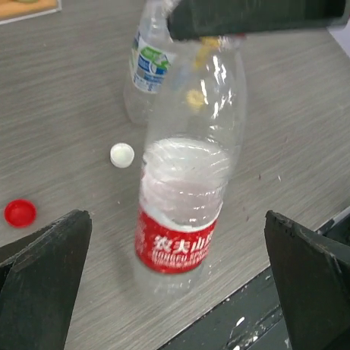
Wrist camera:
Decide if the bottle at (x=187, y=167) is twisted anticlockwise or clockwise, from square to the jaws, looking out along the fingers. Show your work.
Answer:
Ends: upper (x=215, y=33); lower (x=161, y=295)
Axis, lower to upper (right, down, forward): (0.17, -0.88, -0.44)
Fingers: (0.01, -0.75, 0.66)
Result: Clockwise
